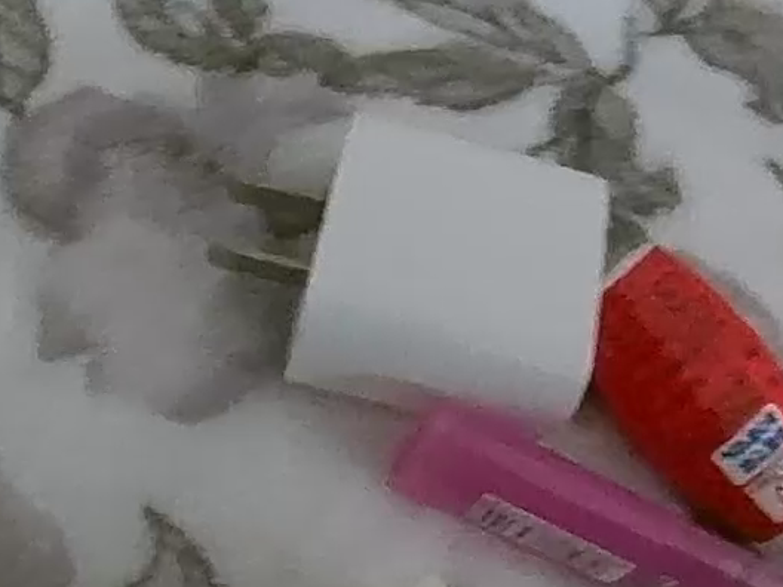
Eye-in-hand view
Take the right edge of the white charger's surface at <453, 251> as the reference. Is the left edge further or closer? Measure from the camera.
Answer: Closer
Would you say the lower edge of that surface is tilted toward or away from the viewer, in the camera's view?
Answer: Toward
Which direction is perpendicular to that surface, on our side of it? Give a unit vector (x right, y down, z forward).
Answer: [0.19, -0.40, -0.90]
